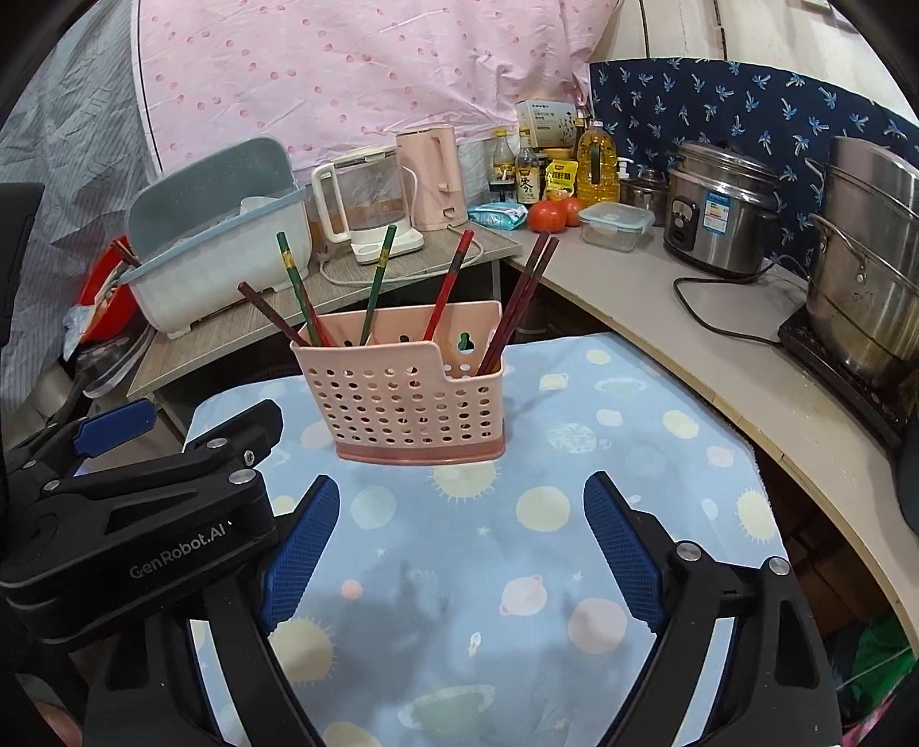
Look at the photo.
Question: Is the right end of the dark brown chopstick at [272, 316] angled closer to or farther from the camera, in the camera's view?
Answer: farther

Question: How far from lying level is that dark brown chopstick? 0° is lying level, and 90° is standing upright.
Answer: 68 degrees

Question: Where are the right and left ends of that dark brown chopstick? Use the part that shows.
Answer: [307, 348] and [239, 283]

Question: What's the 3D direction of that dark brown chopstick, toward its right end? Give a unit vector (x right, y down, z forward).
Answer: (0.40, 0.55, 0.74)

